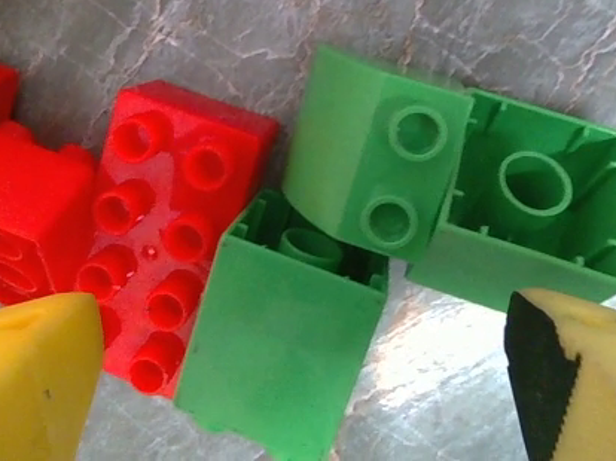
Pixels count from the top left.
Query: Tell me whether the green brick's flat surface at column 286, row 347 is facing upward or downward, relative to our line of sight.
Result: down
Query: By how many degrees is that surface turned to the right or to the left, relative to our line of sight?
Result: 13° left
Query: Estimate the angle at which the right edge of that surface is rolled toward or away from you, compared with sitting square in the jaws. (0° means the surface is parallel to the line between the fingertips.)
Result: 10° toward
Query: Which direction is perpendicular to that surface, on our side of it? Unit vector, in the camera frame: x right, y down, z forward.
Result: x=-0.15, y=0.37, z=-0.92
